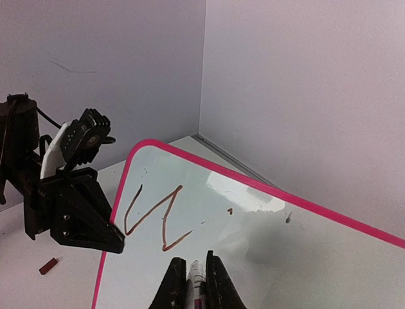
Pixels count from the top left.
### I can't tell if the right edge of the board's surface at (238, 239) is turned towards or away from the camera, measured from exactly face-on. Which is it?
towards

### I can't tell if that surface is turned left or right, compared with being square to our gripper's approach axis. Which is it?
left

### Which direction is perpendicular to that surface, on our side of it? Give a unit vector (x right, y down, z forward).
(-0.39, -0.11, -0.91)

